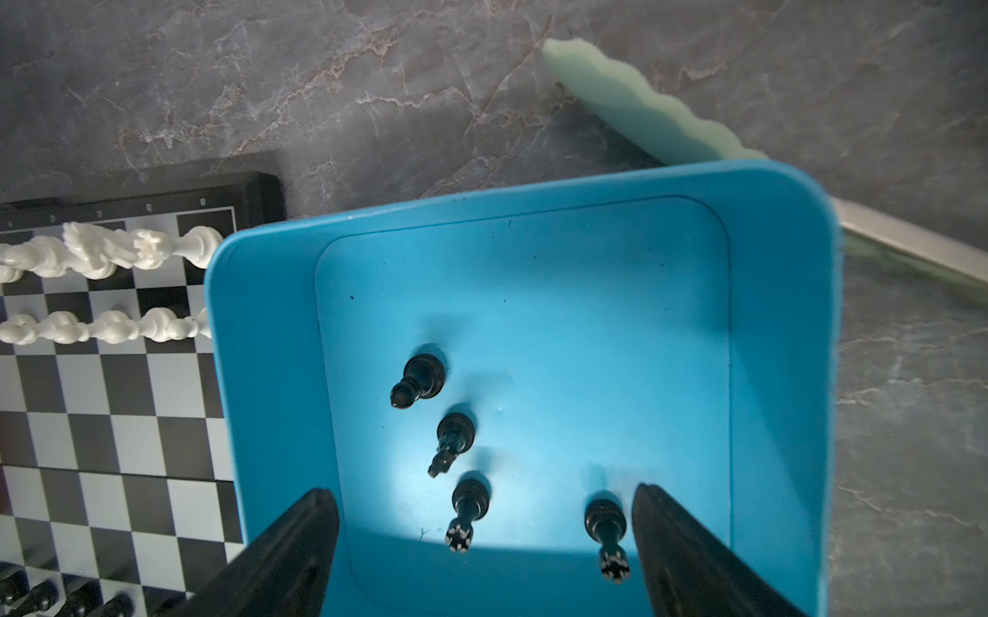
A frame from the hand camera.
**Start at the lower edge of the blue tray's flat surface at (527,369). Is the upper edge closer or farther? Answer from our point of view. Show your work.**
Normal (right, down, forward): [-0.16, 0.13, -0.98]
Result: Closer.

